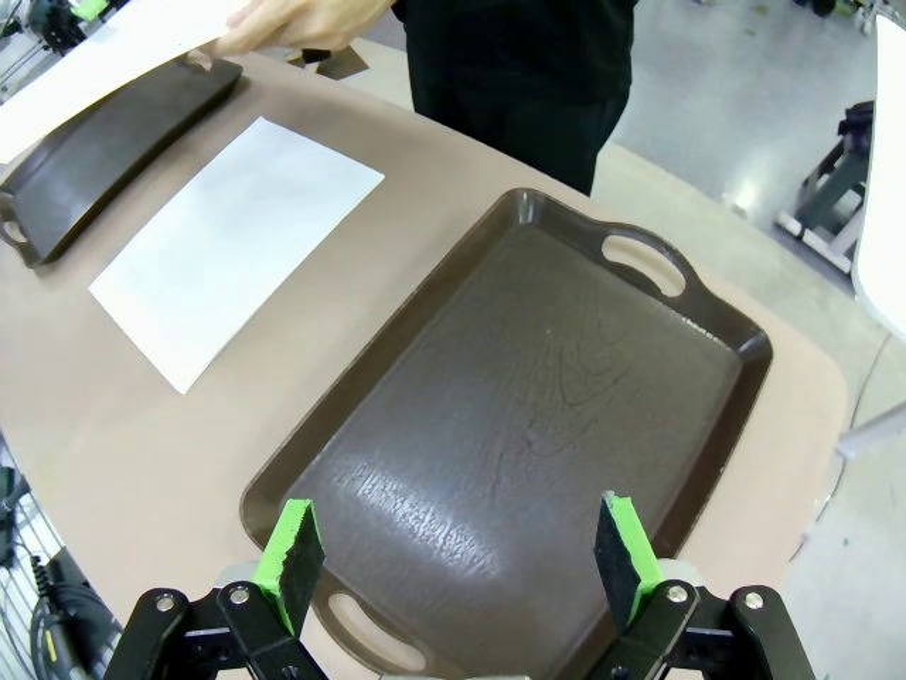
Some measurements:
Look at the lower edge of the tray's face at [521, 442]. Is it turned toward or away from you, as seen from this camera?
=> Toward me
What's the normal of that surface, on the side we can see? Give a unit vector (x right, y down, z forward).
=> x=-0.04, y=-0.43, z=-0.90
